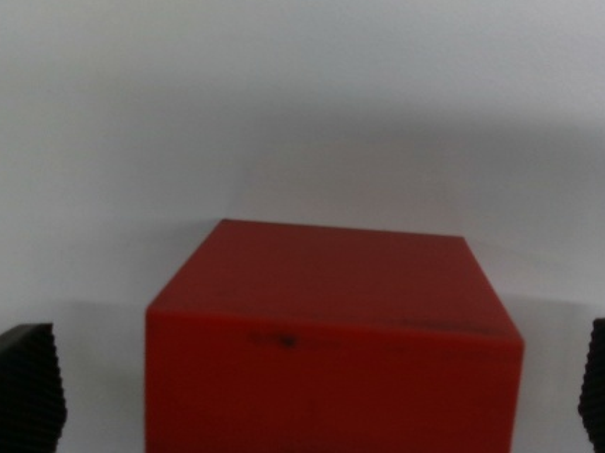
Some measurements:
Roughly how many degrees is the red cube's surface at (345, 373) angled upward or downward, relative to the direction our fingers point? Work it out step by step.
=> Normal (right, down, forward): x=-0.05, y=0.24, z=-0.97
Fingers: x=0.00, y=-0.39, z=0.92
Result: Upward by 9 degrees
